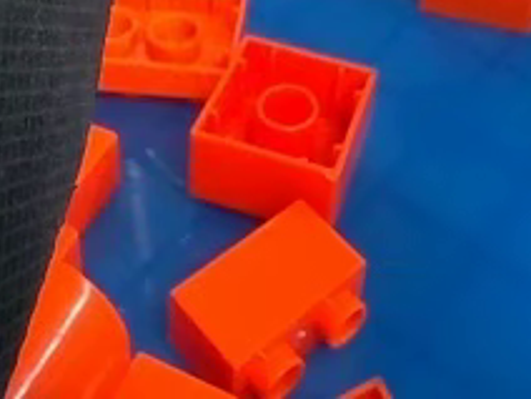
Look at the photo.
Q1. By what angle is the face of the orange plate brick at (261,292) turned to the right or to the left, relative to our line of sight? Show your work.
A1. Normal (right, down, forward): x=0.02, y=-0.63, z=-0.78
Result: to the right by 1°

